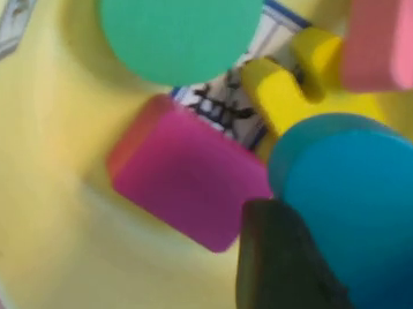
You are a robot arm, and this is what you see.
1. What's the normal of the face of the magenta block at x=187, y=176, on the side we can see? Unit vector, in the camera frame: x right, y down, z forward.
x=0.20, y=0.34, z=-0.92
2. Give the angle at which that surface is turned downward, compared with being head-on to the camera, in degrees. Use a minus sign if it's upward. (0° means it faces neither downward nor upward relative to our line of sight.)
22
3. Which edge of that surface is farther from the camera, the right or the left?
The right edge
